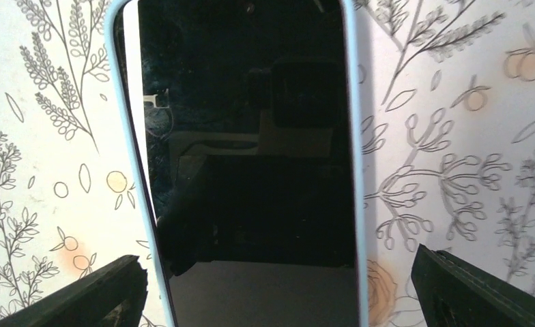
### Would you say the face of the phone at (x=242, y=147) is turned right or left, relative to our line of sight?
Left.

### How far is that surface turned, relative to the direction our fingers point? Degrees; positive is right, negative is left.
-2

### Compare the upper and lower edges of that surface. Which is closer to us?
Upper.

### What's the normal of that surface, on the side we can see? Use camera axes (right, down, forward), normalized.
x=-0.11, y=0.24, z=-0.97

